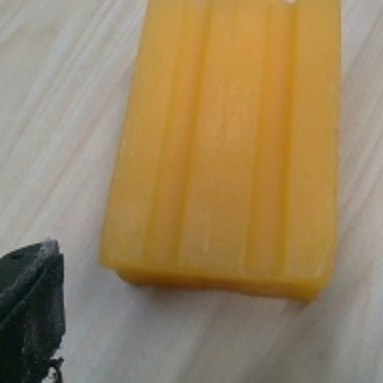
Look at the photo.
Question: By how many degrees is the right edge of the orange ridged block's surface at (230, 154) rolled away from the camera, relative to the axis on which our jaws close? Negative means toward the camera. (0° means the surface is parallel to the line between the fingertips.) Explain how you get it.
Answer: Normal (right, down, forward): x=-0.13, y=-0.39, z=-0.91
Line between the fingertips: x=1.00, y=0.00, z=0.01
Result: -8

